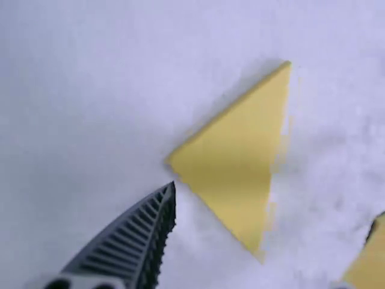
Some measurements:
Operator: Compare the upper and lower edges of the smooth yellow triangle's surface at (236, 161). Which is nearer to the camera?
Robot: The upper edge
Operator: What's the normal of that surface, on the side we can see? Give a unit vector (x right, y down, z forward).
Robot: x=-0.03, y=0.31, z=-0.95
